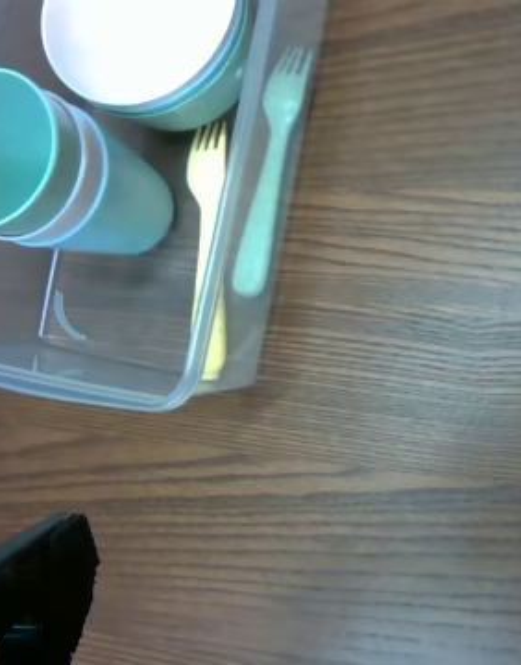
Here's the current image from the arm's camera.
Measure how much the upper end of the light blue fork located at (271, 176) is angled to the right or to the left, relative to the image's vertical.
11 deg to the right
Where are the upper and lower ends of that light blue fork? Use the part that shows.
(297, 45) and (247, 297)
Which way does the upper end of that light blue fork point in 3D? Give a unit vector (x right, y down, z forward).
[0.18, -0.98, -0.01]
